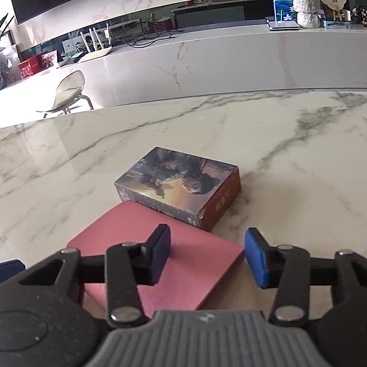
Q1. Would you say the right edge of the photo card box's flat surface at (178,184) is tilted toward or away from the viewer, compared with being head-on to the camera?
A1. toward the viewer

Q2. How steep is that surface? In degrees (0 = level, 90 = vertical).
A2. 1°

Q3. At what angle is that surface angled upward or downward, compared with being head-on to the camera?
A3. upward by 50°

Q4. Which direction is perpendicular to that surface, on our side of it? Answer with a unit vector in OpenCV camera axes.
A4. x=-0.22, y=-0.75, z=-0.62

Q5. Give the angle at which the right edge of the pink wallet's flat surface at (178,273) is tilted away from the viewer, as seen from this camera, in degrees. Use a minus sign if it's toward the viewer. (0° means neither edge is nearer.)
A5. -13

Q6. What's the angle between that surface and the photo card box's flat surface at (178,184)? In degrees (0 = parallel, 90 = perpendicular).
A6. 4°

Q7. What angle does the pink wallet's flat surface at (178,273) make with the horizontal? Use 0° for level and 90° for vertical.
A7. 4°

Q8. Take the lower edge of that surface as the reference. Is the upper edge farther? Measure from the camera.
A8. yes

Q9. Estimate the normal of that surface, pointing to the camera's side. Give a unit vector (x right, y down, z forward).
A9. x=-0.16, y=-0.78, z=-0.60

